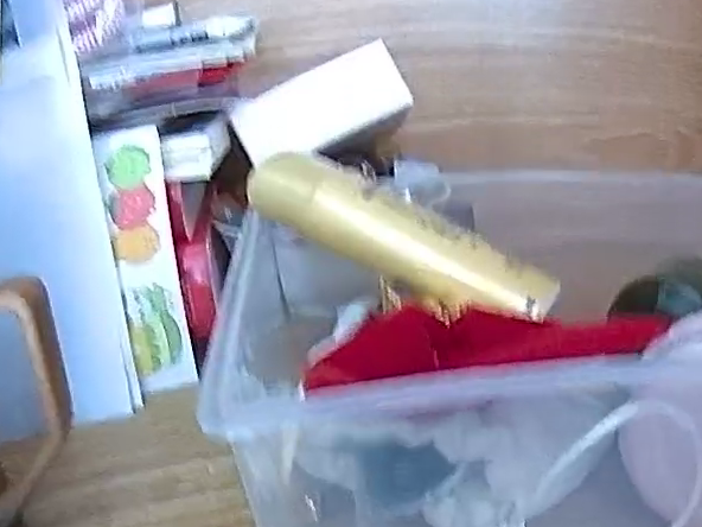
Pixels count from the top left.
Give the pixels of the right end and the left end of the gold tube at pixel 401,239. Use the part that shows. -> 545,317 and 253,170
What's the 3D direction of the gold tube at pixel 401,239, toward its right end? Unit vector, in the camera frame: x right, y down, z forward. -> [0.85, 0.46, -0.25]
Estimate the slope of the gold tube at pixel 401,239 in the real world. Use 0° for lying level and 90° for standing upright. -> 25 deg
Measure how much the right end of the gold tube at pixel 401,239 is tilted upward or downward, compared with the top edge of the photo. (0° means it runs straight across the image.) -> 27 deg down
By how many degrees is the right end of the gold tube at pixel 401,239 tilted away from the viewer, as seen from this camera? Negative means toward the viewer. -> -13
